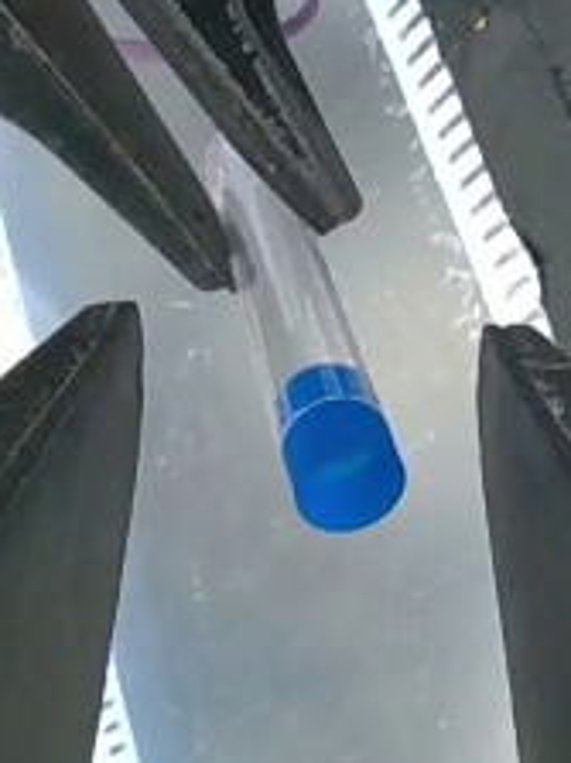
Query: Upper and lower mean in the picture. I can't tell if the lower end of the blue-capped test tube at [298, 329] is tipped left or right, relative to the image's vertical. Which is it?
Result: right
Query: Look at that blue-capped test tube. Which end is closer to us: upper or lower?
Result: lower
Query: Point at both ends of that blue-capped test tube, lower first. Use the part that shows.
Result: [364, 528] and [234, 136]
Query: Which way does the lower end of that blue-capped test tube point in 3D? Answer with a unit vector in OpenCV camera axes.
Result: (0.18, 0.60, -0.78)
